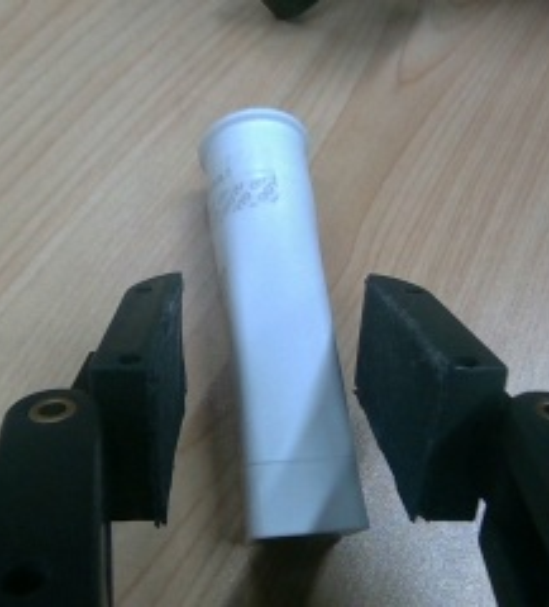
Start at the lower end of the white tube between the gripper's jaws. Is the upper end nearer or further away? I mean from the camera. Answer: Further away
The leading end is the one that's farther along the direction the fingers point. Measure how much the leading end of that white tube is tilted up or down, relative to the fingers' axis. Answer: Up by 50 degrees
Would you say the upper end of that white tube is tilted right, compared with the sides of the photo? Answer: No
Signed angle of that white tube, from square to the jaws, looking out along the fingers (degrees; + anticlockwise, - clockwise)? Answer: 8
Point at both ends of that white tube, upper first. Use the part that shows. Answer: <250, 109> and <315, 536>
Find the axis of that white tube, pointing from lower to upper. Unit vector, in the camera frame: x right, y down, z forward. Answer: [-0.14, -0.92, 0.37]
